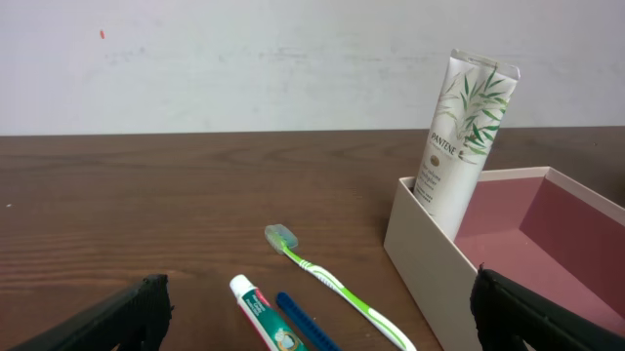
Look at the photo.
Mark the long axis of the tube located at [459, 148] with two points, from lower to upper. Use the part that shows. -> [433, 234] and [488, 53]
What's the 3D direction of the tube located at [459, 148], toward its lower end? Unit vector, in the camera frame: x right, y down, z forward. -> x=-0.11, y=0.91, z=0.39
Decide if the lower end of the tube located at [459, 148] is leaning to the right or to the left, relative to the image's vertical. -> Left
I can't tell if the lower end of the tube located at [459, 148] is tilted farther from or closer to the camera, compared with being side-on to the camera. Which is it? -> Farther
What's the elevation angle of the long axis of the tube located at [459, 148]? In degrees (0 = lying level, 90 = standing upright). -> 82 degrees
